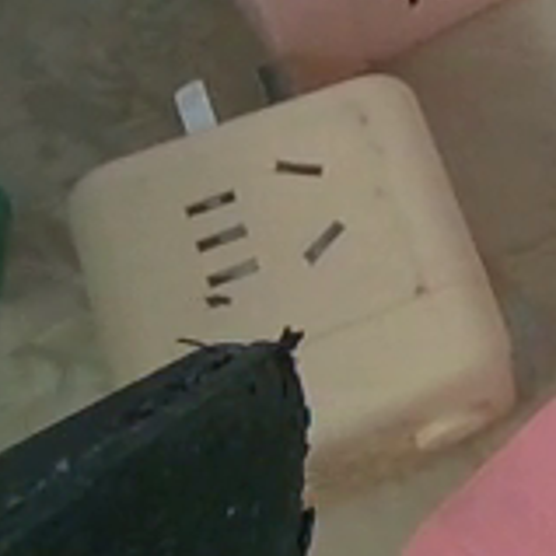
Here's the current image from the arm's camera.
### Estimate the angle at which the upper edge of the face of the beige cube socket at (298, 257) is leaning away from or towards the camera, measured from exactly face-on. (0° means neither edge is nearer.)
17 degrees away.

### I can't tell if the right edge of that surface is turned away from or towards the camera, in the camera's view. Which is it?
Towards.

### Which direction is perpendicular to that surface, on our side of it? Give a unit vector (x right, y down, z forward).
[-0.17, -0.27, -0.95]

